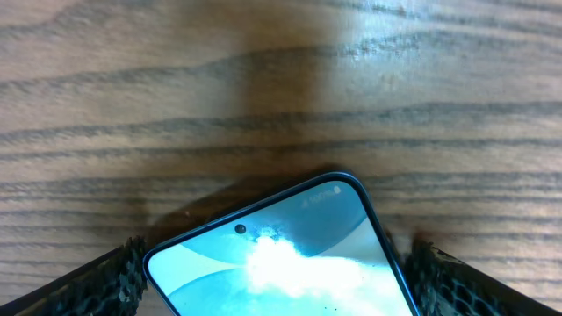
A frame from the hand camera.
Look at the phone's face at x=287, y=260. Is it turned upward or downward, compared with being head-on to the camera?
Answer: Downward
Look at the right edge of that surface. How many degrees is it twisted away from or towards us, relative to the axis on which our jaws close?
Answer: Towards us by 2°
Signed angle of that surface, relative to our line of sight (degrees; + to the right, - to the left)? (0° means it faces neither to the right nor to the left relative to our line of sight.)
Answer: -1
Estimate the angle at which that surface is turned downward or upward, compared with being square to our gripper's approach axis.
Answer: Upward by 10°
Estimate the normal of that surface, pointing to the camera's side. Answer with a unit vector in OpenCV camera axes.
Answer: (-0.04, 0.28, -0.96)
